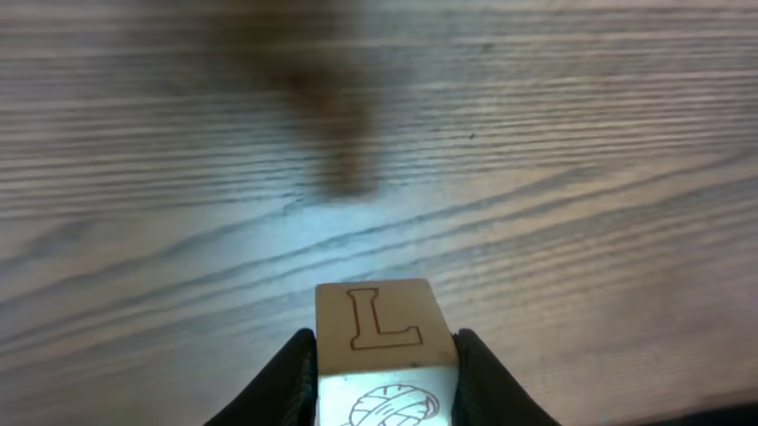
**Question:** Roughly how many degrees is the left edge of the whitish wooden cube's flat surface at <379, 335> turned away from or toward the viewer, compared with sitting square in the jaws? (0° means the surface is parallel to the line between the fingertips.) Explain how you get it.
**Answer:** Normal (right, down, forward): [0.01, -0.85, -0.53]
Line between the fingertips: [1.00, 0.01, 0.00]
Result: 0 degrees

